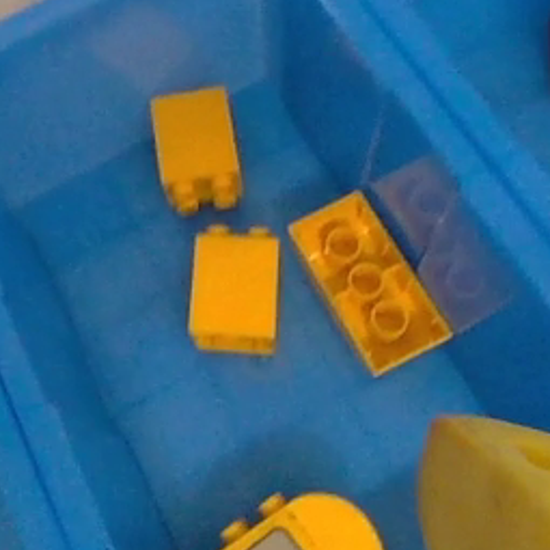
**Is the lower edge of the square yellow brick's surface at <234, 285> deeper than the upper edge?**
no

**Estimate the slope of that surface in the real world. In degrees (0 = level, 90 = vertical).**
2°

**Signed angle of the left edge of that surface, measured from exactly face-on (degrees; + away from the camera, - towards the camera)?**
3

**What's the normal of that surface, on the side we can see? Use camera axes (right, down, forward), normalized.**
x=-0.01, y=-0.24, z=-0.97

